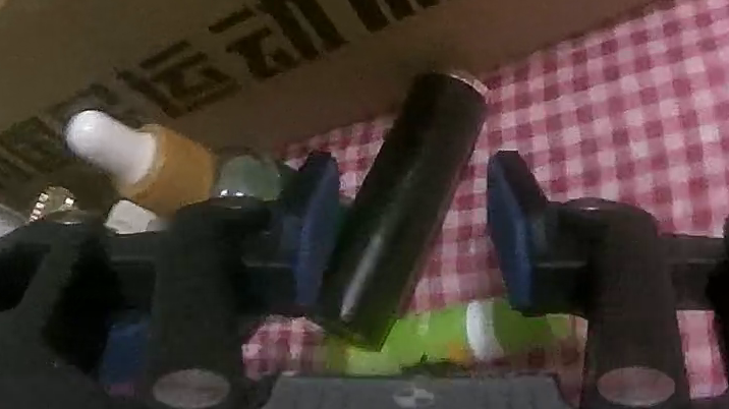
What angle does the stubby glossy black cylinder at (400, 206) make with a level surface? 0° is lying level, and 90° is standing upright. 12°
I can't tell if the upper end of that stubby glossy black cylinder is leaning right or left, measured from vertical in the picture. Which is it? Right
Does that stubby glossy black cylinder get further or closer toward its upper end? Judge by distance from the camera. Further
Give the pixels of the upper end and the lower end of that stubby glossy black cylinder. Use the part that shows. (456, 74) and (343, 338)
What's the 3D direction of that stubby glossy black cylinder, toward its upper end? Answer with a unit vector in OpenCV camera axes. [0.38, -0.86, 0.33]
